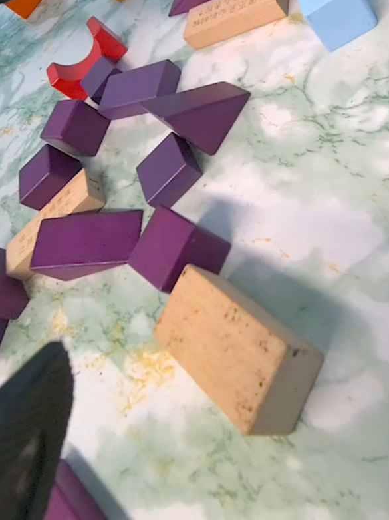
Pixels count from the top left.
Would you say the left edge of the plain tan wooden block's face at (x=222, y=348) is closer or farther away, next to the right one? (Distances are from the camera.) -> farther away
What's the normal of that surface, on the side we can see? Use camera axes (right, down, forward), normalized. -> x=-0.62, y=-0.27, z=-0.73
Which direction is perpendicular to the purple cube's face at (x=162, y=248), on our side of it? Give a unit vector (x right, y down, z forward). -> x=-0.61, y=-0.25, z=-0.75
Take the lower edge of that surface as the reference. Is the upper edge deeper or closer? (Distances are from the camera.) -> deeper
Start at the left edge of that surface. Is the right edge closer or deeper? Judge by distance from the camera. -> closer
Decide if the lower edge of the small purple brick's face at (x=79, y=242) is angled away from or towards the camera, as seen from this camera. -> towards
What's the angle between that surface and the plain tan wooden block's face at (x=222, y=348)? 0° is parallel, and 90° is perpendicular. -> 22°
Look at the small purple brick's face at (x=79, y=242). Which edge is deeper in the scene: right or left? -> left
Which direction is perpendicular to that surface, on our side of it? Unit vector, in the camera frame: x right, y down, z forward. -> x=-0.28, y=-0.35, z=-0.89
